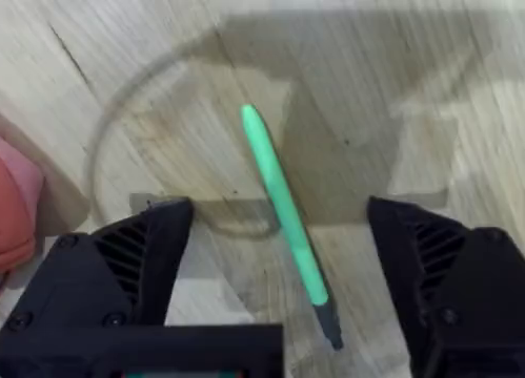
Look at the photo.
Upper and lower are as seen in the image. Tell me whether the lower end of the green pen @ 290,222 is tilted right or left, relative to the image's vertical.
right
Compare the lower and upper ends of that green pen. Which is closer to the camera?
the upper end
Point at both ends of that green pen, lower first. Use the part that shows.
339,348 and 245,105
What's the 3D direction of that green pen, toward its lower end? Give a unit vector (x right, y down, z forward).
(0.36, 0.90, 0.25)
